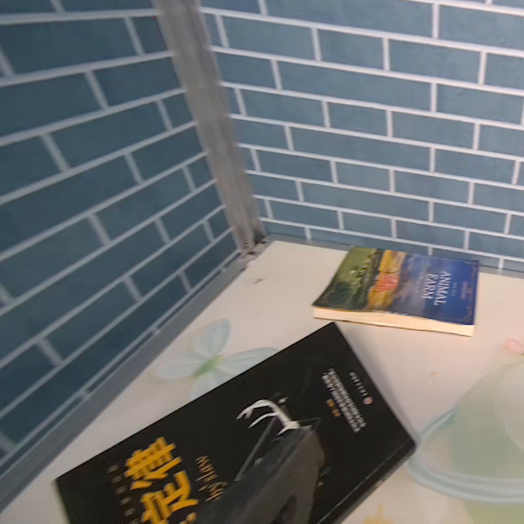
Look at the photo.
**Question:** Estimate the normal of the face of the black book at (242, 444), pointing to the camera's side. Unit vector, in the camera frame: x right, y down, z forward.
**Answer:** [-0.01, -0.64, -0.77]

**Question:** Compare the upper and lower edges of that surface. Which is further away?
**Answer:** upper

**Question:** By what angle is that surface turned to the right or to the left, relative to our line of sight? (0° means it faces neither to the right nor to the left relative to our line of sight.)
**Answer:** 5 deg left

